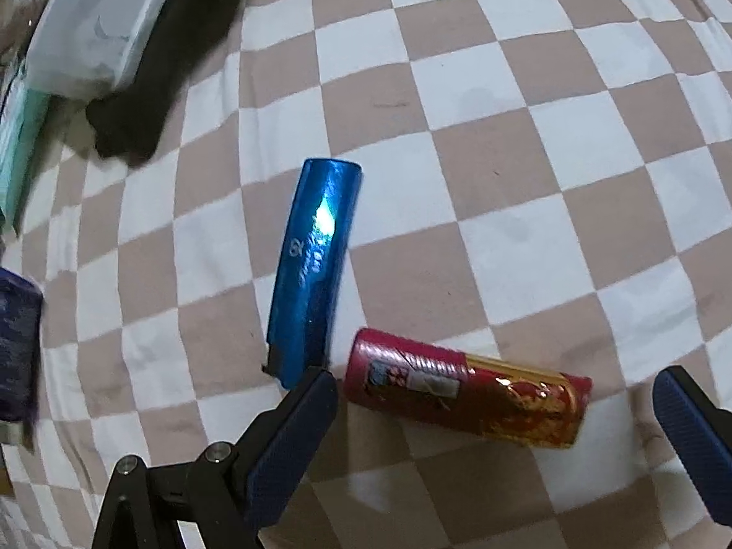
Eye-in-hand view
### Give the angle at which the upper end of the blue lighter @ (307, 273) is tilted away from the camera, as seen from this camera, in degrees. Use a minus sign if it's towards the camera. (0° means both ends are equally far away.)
5

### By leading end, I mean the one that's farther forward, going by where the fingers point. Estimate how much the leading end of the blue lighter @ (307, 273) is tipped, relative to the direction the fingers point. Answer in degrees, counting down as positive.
-63

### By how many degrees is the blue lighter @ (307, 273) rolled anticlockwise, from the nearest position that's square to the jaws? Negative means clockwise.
-9

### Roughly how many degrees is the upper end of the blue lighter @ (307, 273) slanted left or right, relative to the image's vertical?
12° right

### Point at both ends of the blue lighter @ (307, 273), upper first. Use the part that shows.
(337, 157) and (289, 390)

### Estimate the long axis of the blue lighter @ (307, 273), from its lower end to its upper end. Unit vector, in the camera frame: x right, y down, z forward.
[0.20, -0.97, 0.10]

